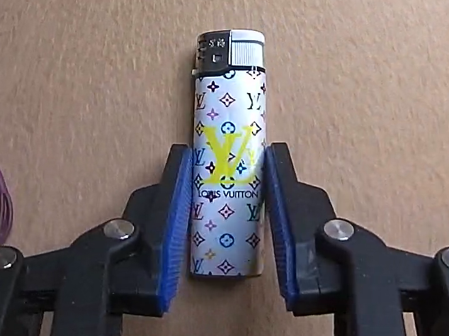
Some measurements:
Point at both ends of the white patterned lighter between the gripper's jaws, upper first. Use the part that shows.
(232, 29) and (227, 278)
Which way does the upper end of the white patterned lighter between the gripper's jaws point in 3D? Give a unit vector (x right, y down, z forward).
[0.02, -1.00, 0.00]
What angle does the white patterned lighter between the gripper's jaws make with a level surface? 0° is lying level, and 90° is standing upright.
3°
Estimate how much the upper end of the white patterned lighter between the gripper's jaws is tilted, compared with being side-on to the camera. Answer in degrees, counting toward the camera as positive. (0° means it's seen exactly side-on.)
-2
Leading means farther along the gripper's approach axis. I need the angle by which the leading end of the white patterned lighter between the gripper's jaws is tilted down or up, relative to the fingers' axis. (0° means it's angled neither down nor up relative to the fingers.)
Up by 59°
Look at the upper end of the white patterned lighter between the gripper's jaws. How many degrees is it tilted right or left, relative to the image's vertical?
Right by 1°
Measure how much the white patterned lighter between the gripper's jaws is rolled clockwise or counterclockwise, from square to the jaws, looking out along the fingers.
Clockwise by 1°
